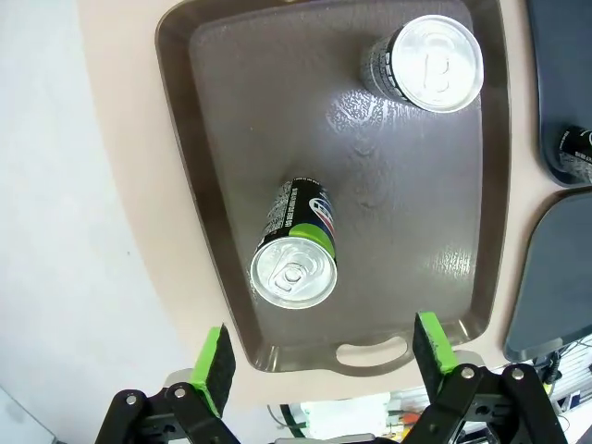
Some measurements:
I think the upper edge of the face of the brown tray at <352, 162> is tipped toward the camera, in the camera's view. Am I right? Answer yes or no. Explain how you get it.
Normal (right, down, forward): x=-0.02, y=0.42, z=-0.91
Result: Yes.

